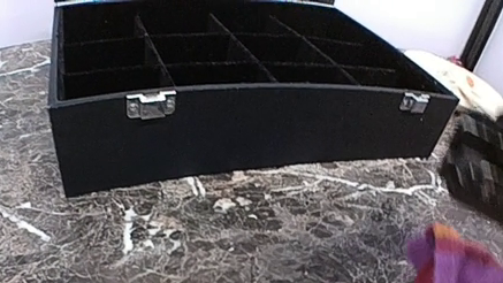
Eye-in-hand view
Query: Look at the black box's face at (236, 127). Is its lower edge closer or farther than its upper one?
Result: farther
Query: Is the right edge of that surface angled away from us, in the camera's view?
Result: yes
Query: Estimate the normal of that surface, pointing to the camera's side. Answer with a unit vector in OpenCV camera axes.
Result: x=0.36, y=0.59, z=-0.72
